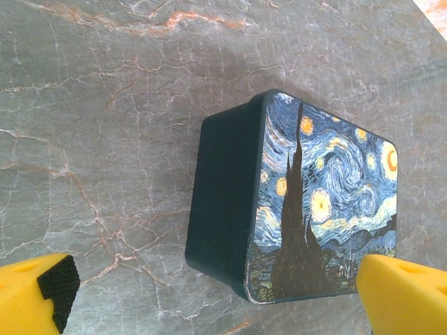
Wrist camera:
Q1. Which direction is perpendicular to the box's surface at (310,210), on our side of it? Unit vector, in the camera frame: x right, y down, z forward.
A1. [0.58, -0.05, -0.81]

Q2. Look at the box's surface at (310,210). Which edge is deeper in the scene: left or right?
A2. The right edge

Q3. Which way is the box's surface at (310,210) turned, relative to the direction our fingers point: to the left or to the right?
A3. To the right

